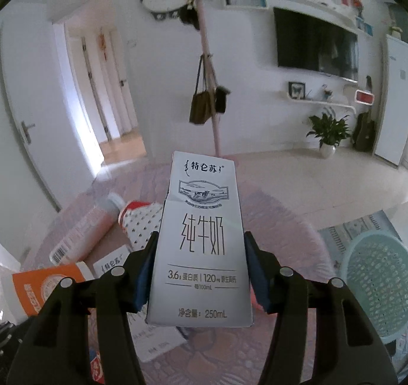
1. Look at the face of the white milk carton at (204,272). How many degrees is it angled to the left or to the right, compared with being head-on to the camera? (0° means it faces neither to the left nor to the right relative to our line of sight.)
Right by 9 degrees.
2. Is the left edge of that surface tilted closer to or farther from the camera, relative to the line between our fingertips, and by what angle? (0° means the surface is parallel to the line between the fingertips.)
Closer by 8 degrees.
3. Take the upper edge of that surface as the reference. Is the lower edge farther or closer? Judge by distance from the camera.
Closer.
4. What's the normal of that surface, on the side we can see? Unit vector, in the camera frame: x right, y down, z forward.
x=0.15, y=-0.69, z=-0.71
